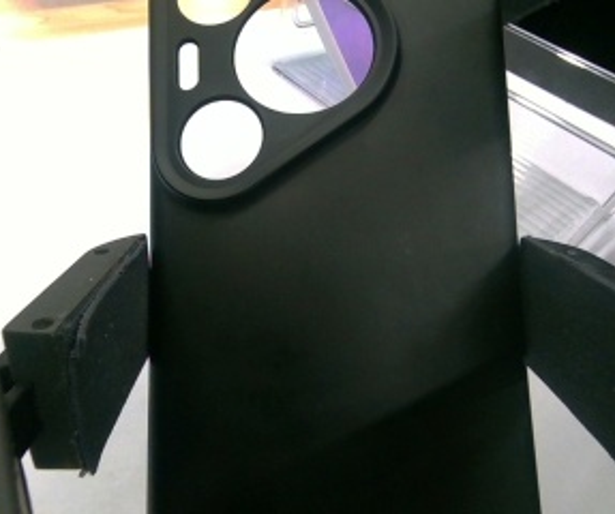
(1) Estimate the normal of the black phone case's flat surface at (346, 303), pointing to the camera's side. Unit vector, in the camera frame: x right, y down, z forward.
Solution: [0.02, -0.08, -1.00]
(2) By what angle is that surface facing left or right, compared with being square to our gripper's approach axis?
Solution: 2 degrees left.
